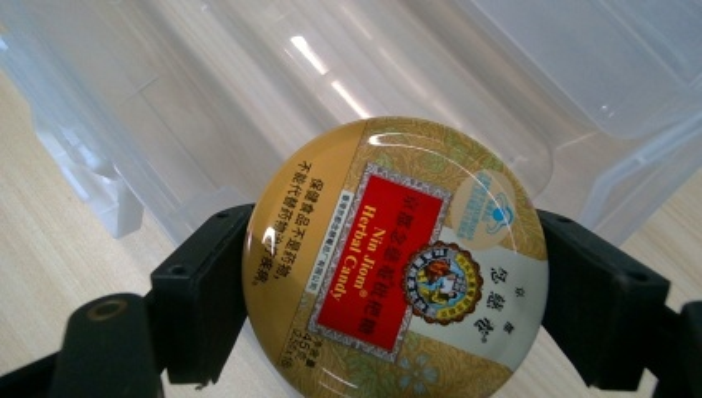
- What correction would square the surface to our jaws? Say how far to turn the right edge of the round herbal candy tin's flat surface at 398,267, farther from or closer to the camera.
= turn it 1 degree farther from the camera
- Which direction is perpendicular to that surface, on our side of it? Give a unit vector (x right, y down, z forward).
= x=-0.01, y=-0.13, z=-0.99
